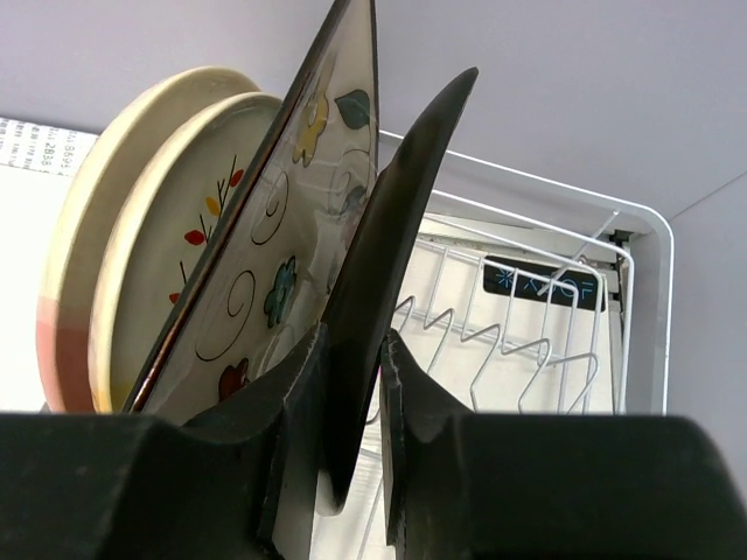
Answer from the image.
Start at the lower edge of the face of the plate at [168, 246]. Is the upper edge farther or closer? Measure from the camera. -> Closer
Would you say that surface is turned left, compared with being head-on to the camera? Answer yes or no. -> No
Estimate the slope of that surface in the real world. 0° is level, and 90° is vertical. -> 72 deg
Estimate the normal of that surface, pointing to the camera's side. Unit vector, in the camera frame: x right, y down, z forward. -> (0.95, 0.18, -0.27)
